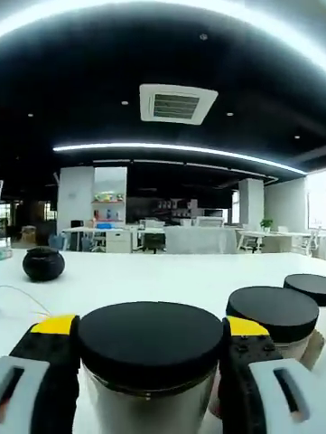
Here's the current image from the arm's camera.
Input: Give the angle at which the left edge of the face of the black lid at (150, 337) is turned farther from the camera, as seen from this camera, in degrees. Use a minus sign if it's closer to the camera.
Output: -1
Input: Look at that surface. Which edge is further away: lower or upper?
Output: Upper
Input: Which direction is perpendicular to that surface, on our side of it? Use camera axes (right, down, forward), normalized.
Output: x=0.00, y=-1.00, z=0.00
